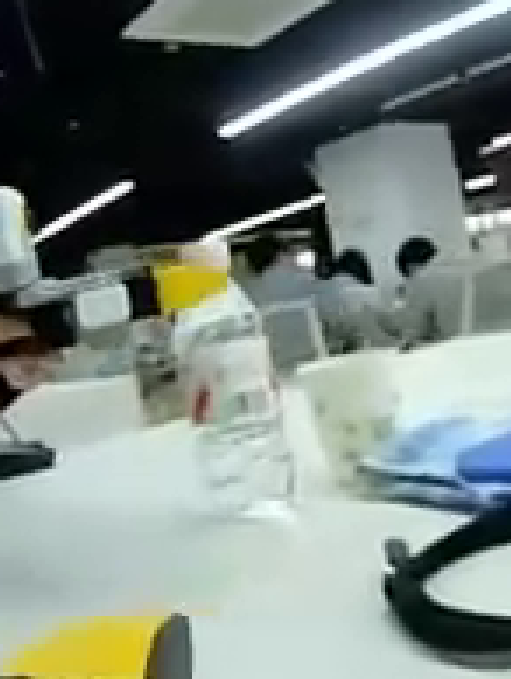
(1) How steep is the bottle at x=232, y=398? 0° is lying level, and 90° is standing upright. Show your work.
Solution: Ends: lower x=261, y=513; upper x=206, y=282
Axis, upper to lower (right, down, forward): x=0.22, y=0.98, z=-0.02
Up: x=-0.19, y=-0.98, z=-0.03
Result: 87°
